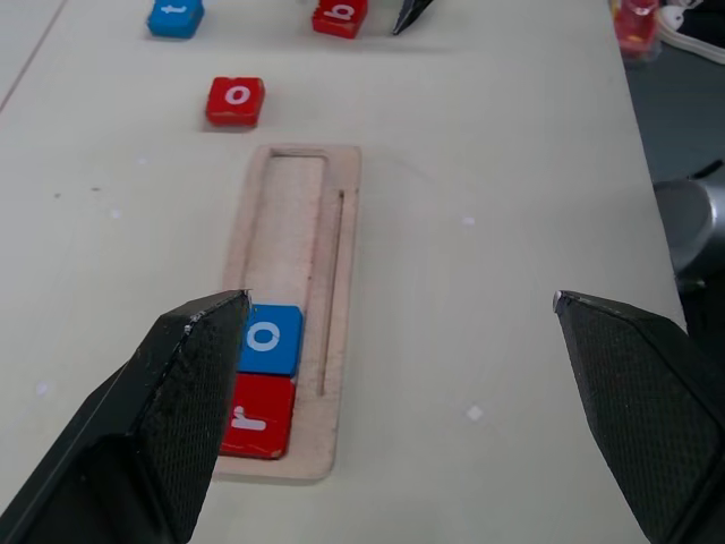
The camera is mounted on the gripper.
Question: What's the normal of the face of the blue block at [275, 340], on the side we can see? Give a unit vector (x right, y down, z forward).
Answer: x=0.00, y=-0.43, z=-0.90

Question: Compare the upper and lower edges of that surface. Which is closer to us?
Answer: Lower.

